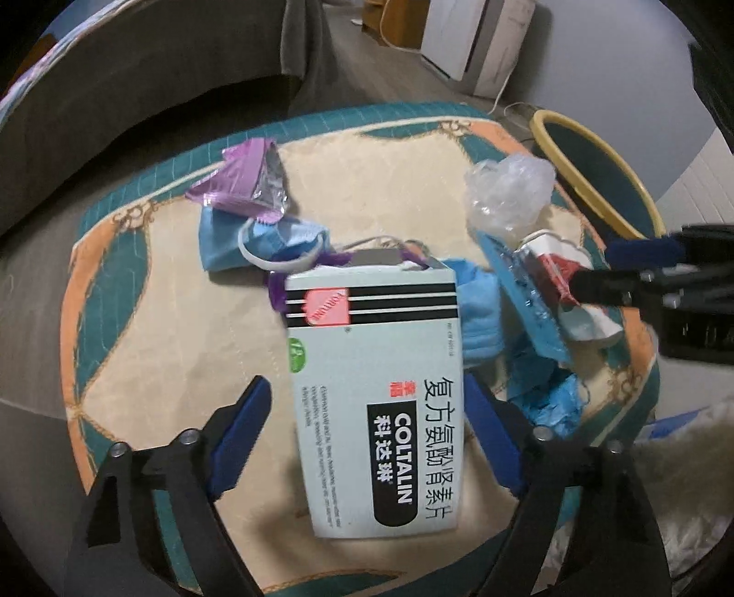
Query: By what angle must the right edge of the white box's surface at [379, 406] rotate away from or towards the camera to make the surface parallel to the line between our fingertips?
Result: Turn it away from the camera by 1°
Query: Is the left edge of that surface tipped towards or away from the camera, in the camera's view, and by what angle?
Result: Towards the camera by 3°
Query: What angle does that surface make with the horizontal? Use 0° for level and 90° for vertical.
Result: 16°
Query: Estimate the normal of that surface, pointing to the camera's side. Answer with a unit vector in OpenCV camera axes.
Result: [0.00, -0.15, -0.99]
